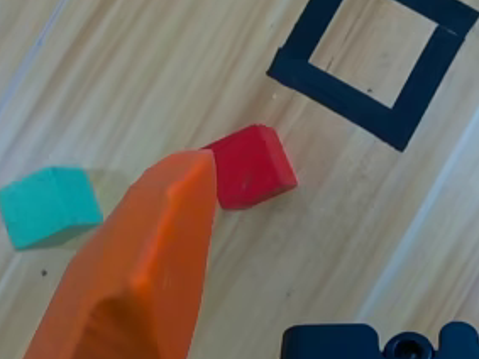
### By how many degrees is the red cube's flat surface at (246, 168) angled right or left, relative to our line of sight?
18 degrees left

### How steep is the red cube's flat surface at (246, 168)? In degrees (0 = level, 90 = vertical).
1 degree

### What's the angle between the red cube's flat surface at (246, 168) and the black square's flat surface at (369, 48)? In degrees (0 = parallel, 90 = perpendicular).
1 degree

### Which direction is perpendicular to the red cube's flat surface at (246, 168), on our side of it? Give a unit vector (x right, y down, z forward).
x=-0.32, y=0.00, z=-0.95

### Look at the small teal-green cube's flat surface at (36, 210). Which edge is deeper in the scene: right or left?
the left edge

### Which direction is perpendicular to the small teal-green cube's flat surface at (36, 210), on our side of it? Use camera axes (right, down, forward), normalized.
x=-0.31, y=-0.03, z=-0.95

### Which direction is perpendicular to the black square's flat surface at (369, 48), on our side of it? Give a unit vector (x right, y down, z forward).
x=-0.31, y=-0.03, z=-0.95

